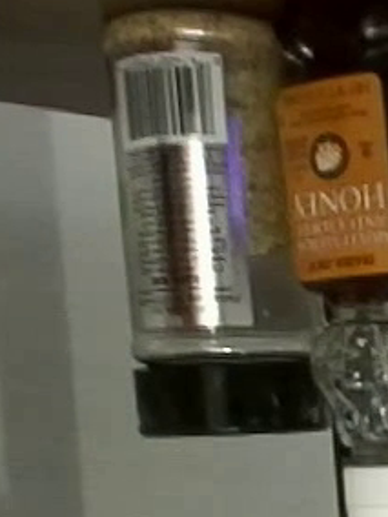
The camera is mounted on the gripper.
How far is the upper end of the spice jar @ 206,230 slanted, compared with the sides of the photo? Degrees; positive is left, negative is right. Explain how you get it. Ends: upper 177,9; lower 233,434
Result: 7
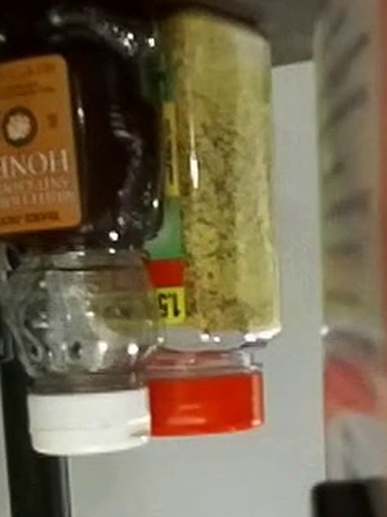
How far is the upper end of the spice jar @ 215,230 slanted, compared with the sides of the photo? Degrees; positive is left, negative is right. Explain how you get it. Ends: upper 220,10; lower 210,436
Result: -1
